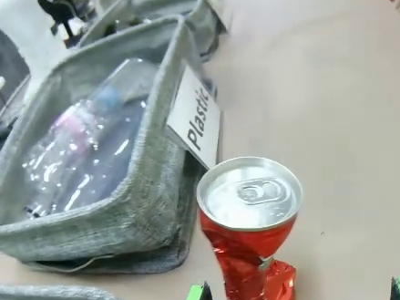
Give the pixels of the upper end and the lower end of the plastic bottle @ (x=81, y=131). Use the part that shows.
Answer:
(x=151, y=60) and (x=19, y=210)
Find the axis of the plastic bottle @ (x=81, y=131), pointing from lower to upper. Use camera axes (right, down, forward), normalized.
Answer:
(0.61, -0.72, 0.33)
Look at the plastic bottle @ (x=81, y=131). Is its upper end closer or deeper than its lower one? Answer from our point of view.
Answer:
Deeper
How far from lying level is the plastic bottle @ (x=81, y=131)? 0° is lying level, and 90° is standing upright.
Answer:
6 degrees
